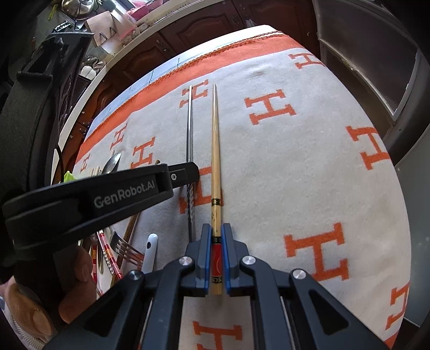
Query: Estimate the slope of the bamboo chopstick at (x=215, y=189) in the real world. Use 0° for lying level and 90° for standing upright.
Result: 3 degrees.
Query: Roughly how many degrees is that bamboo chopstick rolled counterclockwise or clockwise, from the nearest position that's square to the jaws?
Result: 1 degree counterclockwise.
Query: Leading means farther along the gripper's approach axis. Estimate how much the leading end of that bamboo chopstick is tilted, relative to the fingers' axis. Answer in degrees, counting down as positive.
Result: -51
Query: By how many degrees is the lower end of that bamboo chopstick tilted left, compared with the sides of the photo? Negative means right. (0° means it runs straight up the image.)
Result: -1
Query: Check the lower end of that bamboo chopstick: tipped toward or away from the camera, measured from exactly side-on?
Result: Toward.
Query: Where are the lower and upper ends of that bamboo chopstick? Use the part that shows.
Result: (x=216, y=294) and (x=214, y=84)
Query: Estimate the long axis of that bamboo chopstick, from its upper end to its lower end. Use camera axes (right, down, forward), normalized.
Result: [0.01, 0.89, -0.46]
